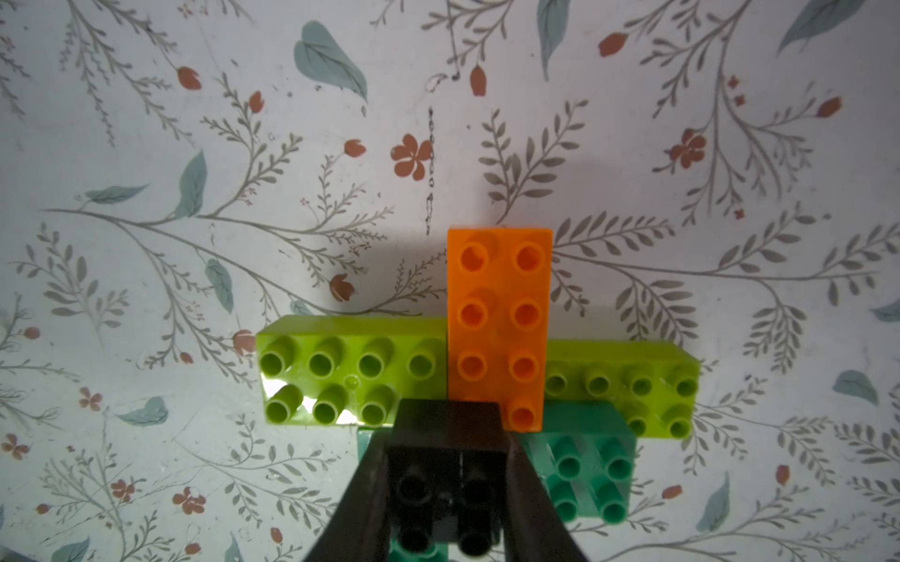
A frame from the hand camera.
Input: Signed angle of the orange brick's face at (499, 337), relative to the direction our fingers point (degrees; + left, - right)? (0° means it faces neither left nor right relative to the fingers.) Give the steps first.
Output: Normal (right, down, forward): x=-0.03, y=0.18, z=-0.98
Fingers: x=0.00, y=-0.46, z=0.89
Result: 2
